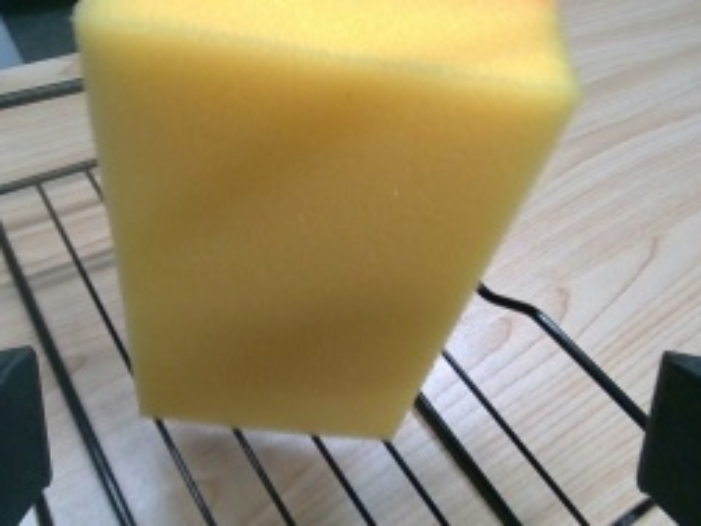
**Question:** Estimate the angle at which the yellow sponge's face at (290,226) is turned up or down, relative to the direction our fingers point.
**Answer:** 36 deg down.

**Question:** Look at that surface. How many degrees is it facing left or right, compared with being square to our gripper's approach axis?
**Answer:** 2 deg left.

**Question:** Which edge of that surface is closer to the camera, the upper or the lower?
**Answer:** Upper.

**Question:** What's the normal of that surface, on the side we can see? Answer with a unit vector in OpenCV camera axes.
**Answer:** [0.04, 0.73, -0.68]

